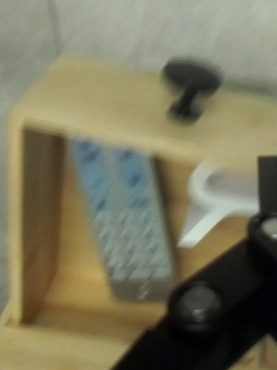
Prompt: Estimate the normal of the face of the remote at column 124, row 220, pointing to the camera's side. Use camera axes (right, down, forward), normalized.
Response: (-0.22, 0.61, -0.76)

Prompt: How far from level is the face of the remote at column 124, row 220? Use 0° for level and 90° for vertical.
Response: 5°

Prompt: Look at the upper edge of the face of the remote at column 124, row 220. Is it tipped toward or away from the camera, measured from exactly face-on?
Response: toward

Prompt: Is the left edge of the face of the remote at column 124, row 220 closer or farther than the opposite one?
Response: farther

